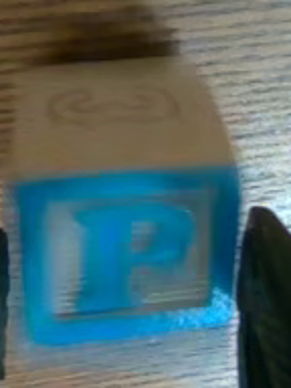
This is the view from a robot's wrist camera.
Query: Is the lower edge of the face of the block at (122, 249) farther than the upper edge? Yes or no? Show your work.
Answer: Normal (right, down, forward): (0.13, 0.49, -0.86)
Result: yes
